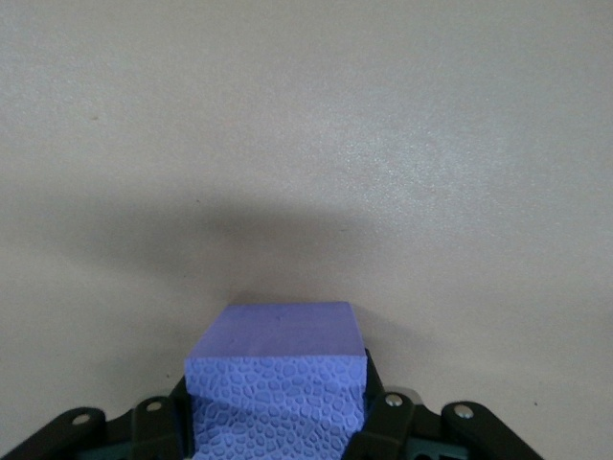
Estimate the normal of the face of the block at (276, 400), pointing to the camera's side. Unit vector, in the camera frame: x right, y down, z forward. (0.01, 0.03, -1.00)
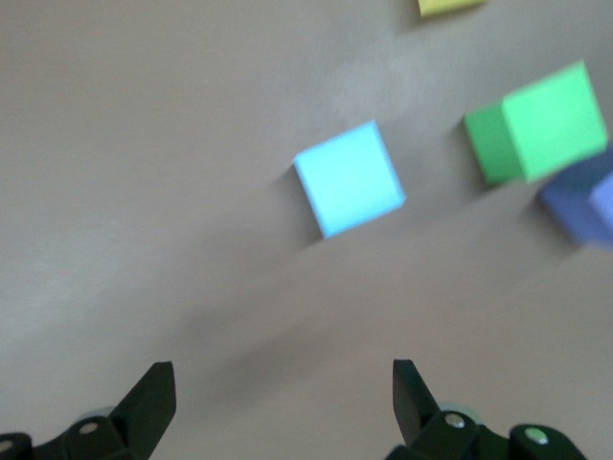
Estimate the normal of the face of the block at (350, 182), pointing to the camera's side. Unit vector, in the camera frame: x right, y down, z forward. (0.05, 0.15, -0.99)
